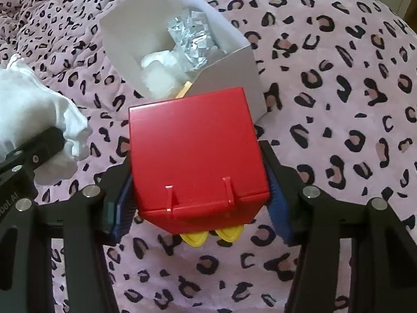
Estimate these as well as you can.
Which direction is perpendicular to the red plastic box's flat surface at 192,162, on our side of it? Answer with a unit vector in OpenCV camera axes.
(-0.04, -0.11, -0.99)
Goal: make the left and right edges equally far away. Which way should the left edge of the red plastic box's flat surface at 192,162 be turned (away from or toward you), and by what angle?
Turn it 6 degrees toward me.
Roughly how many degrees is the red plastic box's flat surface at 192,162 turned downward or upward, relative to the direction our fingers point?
39 degrees up.
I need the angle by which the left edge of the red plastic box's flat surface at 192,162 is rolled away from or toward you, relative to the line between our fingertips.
4 degrees away.
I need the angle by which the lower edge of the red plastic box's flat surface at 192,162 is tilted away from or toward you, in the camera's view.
5 degrees toward.
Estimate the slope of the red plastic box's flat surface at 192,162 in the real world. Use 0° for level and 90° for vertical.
12 degrees.
